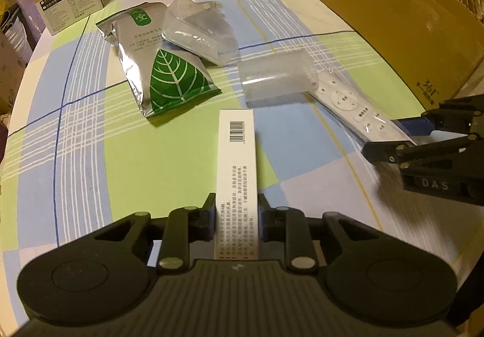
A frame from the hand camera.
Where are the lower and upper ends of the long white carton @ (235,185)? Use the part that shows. (236,260) and (235,109)
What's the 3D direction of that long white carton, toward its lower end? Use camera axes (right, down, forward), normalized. (0.02, 0.90, -0.43)
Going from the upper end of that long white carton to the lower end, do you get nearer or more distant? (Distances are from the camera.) nearer
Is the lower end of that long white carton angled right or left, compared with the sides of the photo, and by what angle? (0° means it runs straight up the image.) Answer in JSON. {"direction": "right", "degrees": 1}
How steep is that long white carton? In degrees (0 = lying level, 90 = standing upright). 5 degrees
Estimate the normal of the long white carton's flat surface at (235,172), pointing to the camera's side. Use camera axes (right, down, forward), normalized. (0.03, -0.44, -0.90)
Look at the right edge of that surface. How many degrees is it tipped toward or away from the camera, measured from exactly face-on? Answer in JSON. {"direction": "none", "degrees": 0}
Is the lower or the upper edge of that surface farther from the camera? upper
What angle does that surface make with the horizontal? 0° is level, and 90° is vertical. 5 degrees
